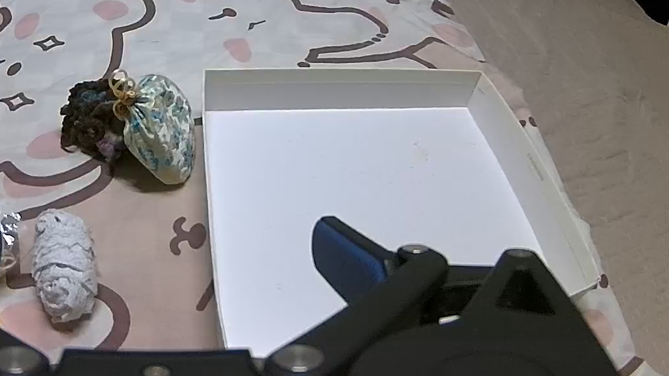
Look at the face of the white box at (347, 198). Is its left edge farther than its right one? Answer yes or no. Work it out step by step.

Normal (right, down, forward): (0.25, -0.61, -0.75)
Result: no

